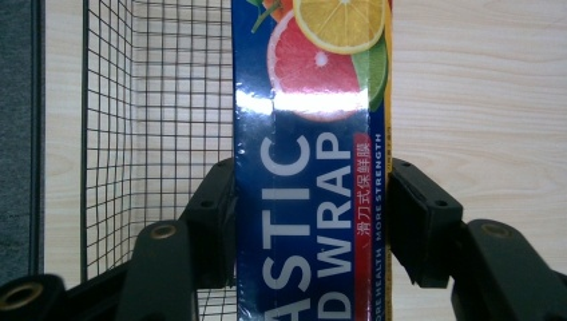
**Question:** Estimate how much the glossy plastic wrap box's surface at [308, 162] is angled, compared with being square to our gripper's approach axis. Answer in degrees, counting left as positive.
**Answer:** -1

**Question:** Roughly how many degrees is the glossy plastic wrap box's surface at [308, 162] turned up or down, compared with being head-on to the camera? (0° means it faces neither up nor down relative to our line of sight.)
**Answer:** up by 1 degree

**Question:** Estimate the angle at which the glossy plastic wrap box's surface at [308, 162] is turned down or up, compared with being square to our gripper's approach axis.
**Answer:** up by 19 degrees

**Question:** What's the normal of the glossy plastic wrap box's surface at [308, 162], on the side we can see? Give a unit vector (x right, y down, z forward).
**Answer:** x=0.02, y=-0.03, z=-1.00

